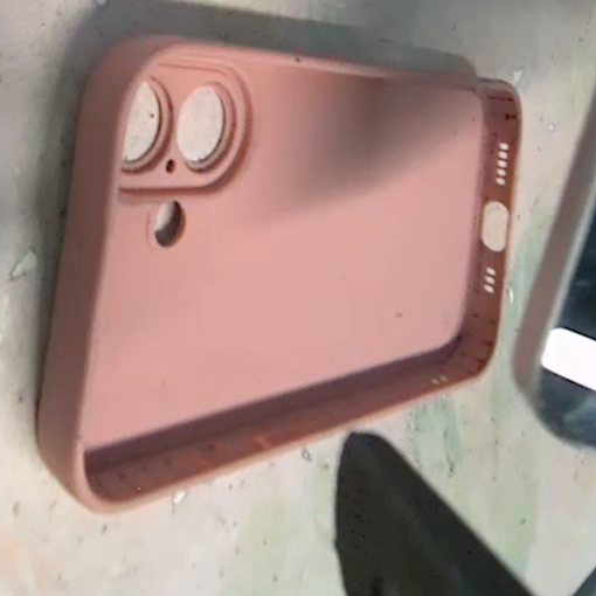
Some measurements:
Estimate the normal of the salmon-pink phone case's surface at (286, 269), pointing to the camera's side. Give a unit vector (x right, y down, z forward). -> x=0.80, y=0.27, z=-0.54
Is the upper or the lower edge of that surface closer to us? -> upper
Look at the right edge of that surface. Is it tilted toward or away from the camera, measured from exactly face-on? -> away
